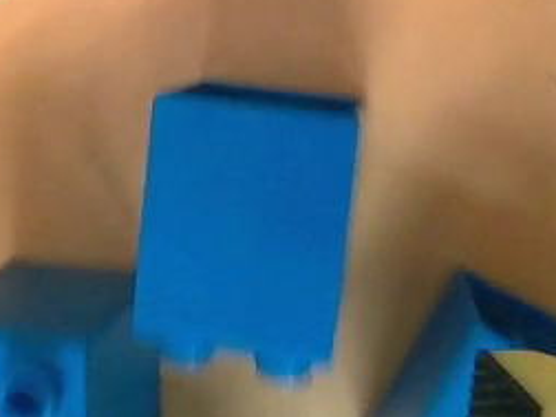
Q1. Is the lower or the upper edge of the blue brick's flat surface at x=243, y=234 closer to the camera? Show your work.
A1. Normal (right, down, forward): x=-0.13, y=0.19, z=-0.97
Result: the upper edge

